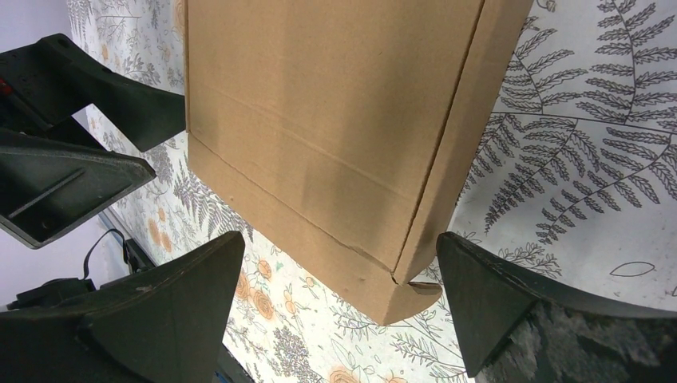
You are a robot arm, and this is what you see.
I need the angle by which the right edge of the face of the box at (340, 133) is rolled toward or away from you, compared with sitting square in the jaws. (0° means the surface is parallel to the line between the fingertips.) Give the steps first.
Normal (right, down, forward): (-0.67, 0.21, -0.71)
Line between the fingertips: (1.00, -0.01, -0.02)
Result: toward me by 41 degrees
